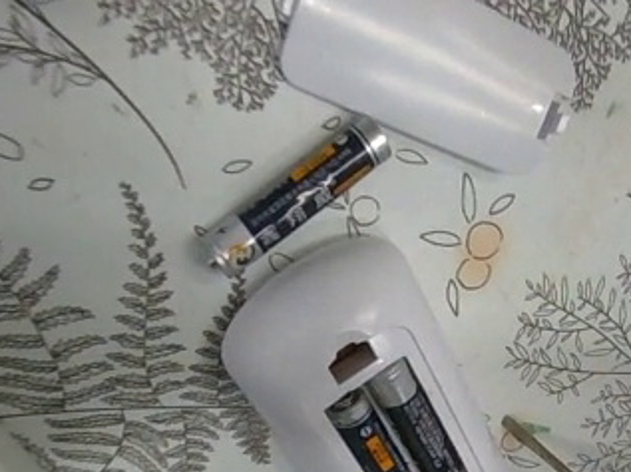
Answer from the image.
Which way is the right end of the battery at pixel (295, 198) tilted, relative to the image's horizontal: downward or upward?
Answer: Up
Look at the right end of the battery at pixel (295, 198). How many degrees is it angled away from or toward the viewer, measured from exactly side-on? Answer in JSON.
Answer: {"direction": "away", "degrees": 7}
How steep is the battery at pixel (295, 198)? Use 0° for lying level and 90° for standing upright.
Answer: 1 degree
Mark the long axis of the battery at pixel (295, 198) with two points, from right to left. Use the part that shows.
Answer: (383, 131) and (210, 264)
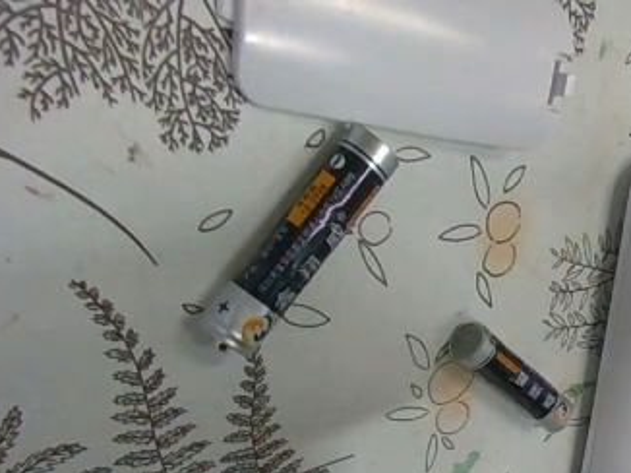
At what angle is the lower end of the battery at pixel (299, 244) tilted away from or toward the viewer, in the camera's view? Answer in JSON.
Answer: {"direction": "toward", "degrees": 5}
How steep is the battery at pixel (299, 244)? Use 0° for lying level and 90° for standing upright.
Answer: 0 degrees
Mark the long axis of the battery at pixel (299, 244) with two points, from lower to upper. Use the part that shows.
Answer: (220, 350) and (379, 139)
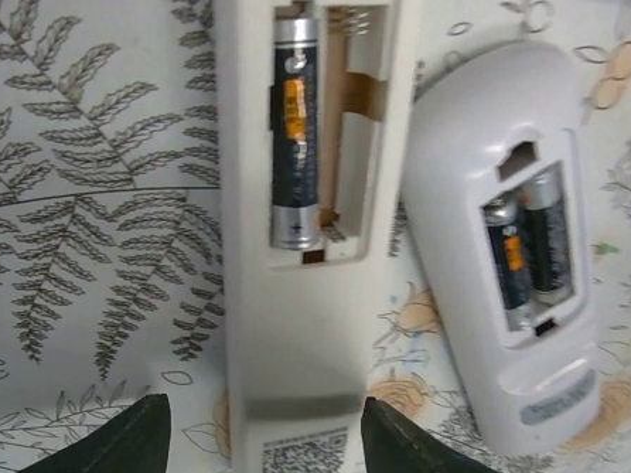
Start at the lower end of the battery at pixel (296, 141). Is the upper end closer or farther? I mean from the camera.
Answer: Closer
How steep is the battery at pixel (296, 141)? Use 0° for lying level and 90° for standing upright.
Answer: 3 degrees
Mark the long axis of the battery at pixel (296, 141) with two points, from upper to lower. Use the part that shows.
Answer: (297, 17) and (295, 249)
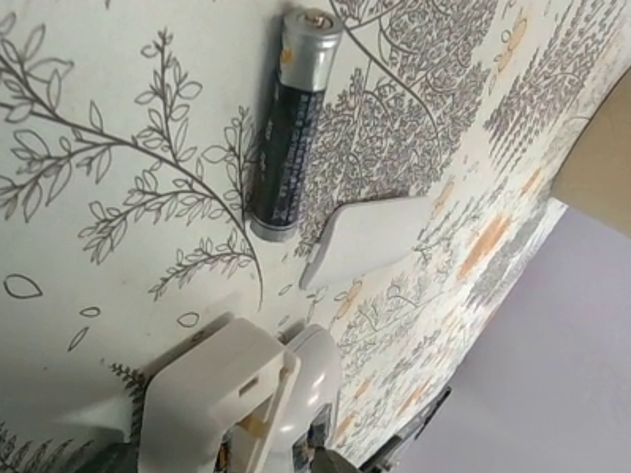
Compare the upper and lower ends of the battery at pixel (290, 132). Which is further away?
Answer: Lower
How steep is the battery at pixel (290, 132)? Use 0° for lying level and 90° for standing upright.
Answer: 2 degrees
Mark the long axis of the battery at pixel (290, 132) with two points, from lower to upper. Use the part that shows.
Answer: (264, 240) and (319, 10)
